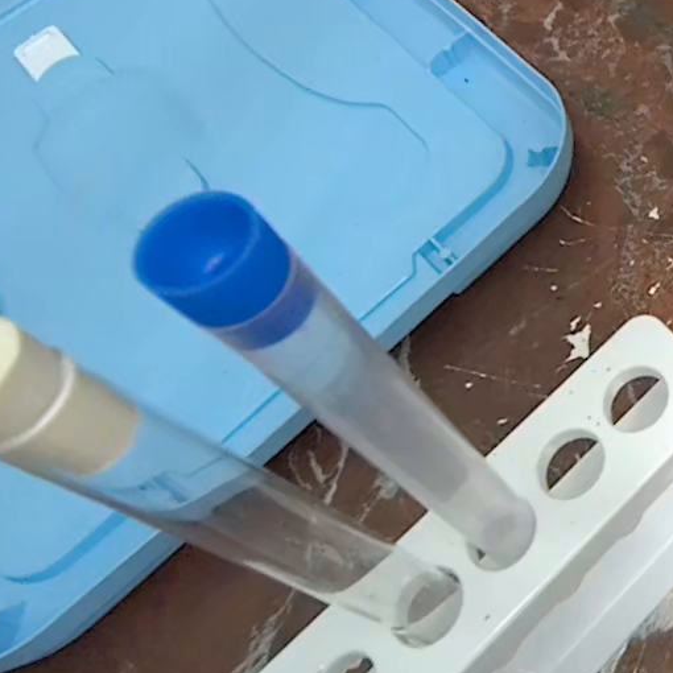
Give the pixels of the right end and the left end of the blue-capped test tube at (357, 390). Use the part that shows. (525, 549) and (165, 209)
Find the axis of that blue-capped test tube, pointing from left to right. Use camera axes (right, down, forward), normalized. (0.45, 0.49, 0.74)
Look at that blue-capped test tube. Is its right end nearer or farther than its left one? farther
